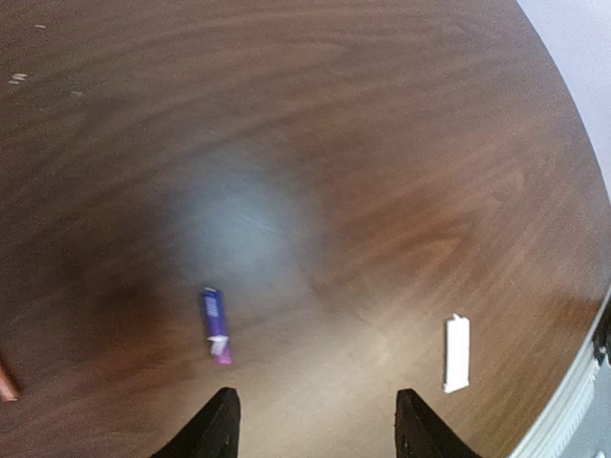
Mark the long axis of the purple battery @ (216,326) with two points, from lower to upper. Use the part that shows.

(224,364) and (210,287)

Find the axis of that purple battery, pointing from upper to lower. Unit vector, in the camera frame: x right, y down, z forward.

[0.17, 0.97, -0.18]

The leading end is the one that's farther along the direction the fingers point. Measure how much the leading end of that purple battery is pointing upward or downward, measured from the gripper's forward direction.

Up by 57 degrees.

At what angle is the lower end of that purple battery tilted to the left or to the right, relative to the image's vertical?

Right by 10 degrees.

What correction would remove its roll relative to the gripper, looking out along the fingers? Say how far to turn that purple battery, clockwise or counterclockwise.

Turn it CW by 13 degrees.

